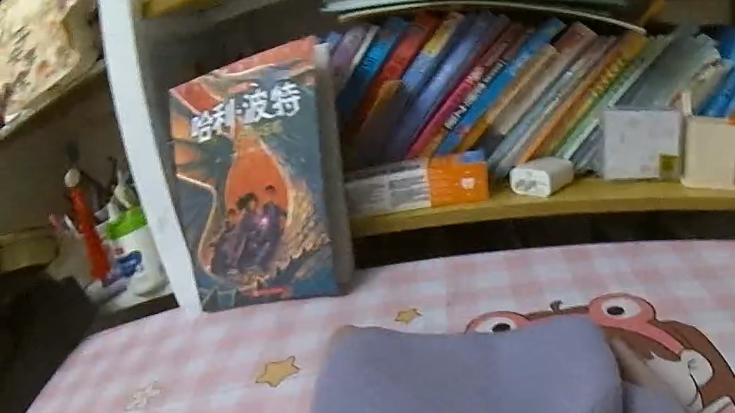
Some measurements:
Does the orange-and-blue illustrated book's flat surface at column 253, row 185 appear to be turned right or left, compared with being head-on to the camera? Left
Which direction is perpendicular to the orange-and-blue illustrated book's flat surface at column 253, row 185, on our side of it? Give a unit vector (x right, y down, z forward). x=-0.39, y=0.14, z=-0.91
